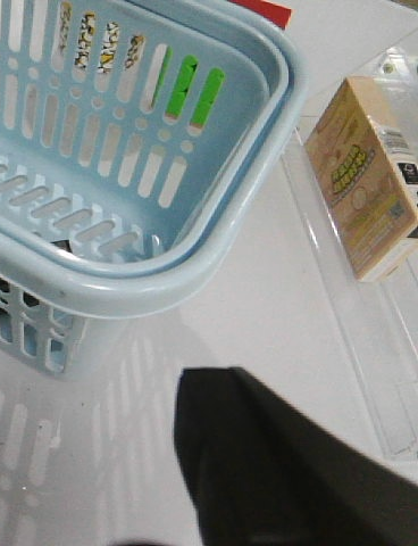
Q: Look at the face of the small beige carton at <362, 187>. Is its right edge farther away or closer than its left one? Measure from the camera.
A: closer
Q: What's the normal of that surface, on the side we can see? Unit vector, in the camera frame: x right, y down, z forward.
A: (-0.93, -0.02, -0.36)
